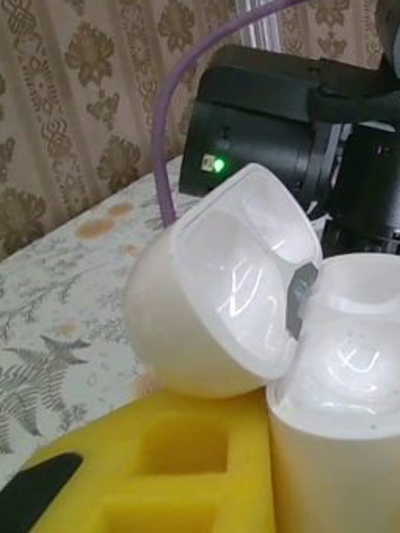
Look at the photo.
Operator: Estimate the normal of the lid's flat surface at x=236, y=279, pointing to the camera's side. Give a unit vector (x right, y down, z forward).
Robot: x=0.60, y=-0.51, z=-0.62
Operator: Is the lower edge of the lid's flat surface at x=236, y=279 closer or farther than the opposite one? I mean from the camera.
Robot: Closer.
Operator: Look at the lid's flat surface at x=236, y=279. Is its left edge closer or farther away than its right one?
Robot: Closer.
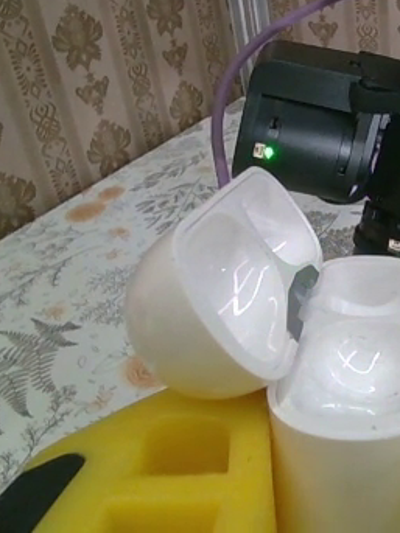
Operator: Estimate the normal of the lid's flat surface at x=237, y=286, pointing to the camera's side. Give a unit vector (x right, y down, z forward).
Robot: x=0.71, y=-0.53, z=-0.46
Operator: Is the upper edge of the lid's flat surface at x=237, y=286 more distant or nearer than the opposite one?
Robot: More distant.
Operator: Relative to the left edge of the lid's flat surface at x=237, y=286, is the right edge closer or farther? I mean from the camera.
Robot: Farther.
